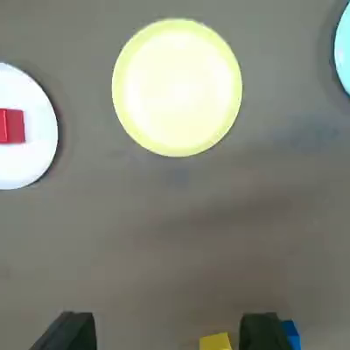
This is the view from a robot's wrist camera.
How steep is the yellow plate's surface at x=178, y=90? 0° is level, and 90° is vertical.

2 deg

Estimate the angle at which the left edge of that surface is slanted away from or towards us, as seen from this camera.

away from us by 4 deg

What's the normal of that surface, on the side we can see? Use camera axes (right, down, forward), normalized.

x=-0.09, y=0.13, z=-0.99

